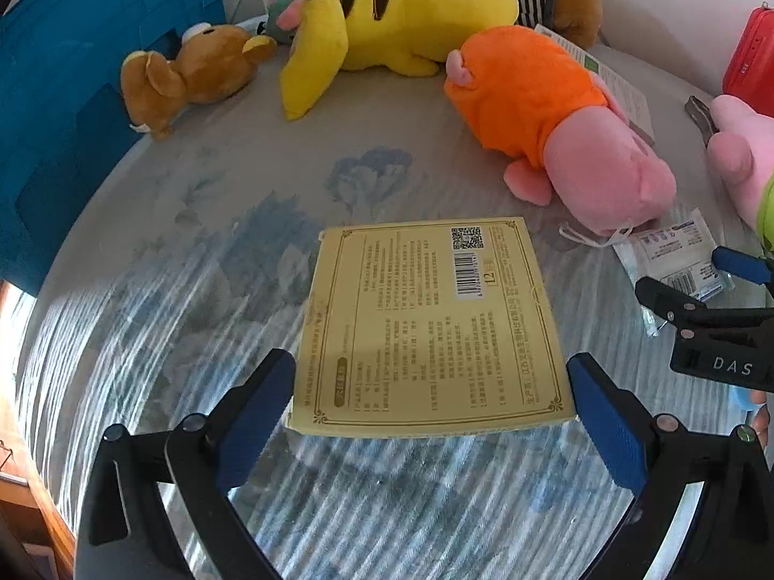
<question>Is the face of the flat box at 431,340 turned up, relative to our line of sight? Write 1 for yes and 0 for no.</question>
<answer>1</answer>
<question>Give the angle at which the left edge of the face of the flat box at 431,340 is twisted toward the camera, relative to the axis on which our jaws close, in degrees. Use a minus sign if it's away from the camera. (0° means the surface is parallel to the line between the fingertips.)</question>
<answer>-3</answer>
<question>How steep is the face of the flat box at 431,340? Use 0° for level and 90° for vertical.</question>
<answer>12°.</answer>
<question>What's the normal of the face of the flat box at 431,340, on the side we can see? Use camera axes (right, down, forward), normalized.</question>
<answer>[-0.14, -0.59, -0.79]</answer>
